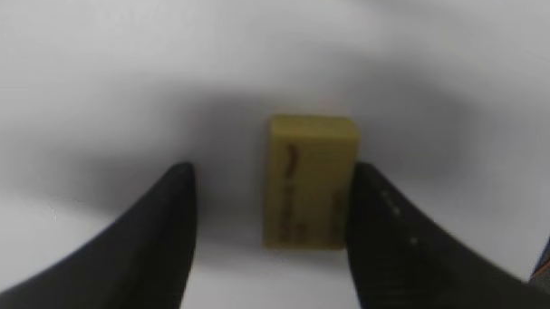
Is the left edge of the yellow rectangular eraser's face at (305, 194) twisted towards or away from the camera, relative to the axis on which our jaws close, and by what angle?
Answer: 2 deg towards
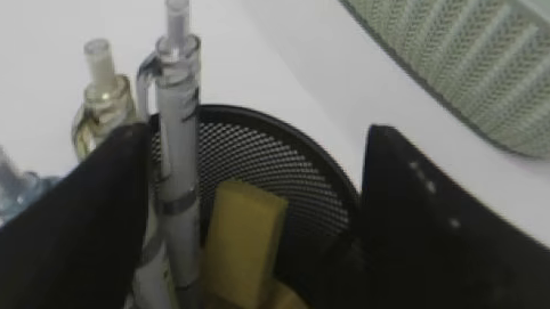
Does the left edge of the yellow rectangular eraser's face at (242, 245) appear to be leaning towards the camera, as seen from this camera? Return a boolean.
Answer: false
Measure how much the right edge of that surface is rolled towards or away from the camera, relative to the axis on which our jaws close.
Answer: 20 deg towards
